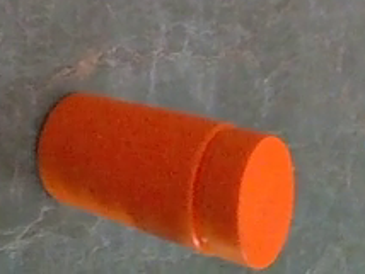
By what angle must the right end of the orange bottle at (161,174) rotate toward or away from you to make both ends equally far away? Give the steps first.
Ends: right (291,217); left (41,134)
Axis, left to right (right, down, forward): (0.84, 0.21, -0.50)
Result: turn it 32° away from me
